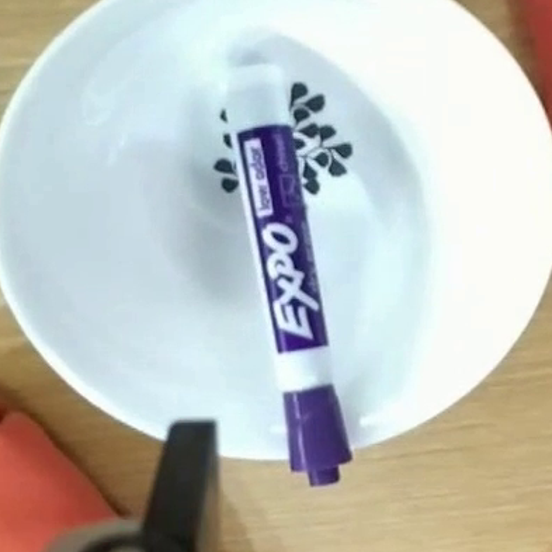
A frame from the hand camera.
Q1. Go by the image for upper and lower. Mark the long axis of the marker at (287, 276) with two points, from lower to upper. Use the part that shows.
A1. (324, 484) and (250, 63)

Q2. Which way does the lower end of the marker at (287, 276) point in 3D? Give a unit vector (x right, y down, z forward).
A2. (0.17, 0.98, -0.01)

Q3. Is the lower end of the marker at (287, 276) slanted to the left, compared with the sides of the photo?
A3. No

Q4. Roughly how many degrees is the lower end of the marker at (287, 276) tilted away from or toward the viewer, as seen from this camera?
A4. 0°

